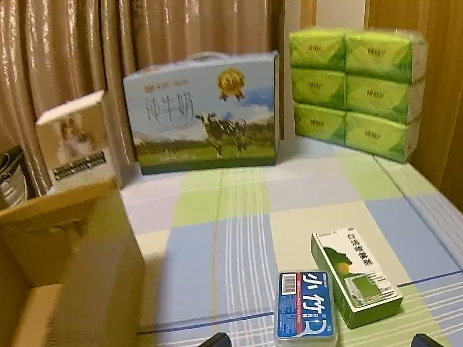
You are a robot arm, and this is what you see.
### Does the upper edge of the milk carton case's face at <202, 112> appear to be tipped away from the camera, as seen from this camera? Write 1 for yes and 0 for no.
0

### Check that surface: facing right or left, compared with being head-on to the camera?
Left

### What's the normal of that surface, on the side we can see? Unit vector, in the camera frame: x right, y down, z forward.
x=-0.15, y=0.43, z=-0.89

